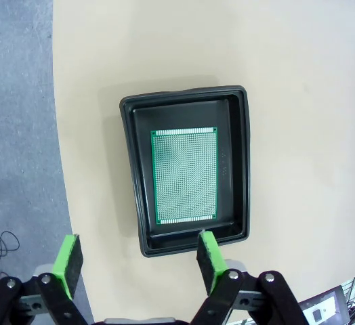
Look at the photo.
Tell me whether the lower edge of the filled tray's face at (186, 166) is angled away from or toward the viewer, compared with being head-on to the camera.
away
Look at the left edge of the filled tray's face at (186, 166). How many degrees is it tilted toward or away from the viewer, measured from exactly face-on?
12 degrees toward
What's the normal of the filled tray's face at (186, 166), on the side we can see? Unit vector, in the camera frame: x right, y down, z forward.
(0.17, 0.24, -0.96)
